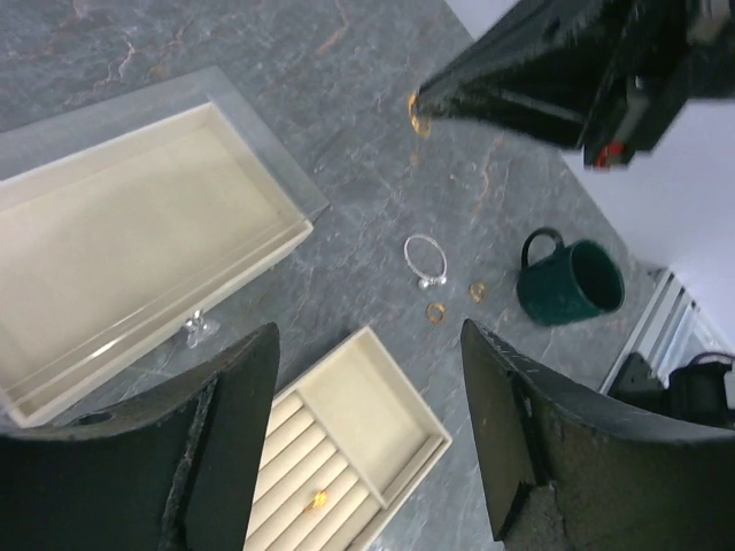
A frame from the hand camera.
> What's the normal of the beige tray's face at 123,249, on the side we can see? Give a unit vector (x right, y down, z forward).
(0.46, -0.31, -0.83)
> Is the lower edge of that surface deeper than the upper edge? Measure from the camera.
no
